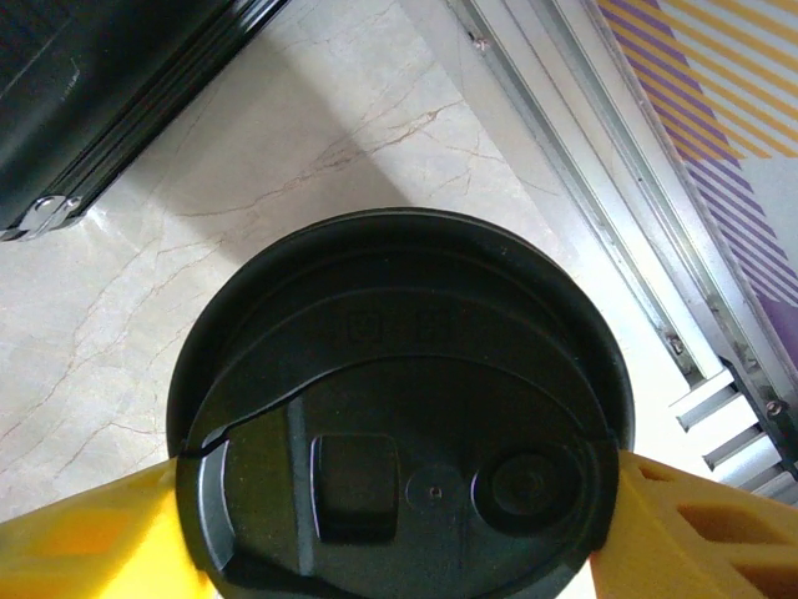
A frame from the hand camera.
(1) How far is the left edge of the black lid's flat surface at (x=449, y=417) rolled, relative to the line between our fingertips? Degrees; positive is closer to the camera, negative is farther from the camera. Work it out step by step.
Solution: Normal (right, down, forward): x=-0.01, y=0.20, z=-0.98
Line between the fingertips: x=1.00, y=-0.01, z=0.00
Result: 0
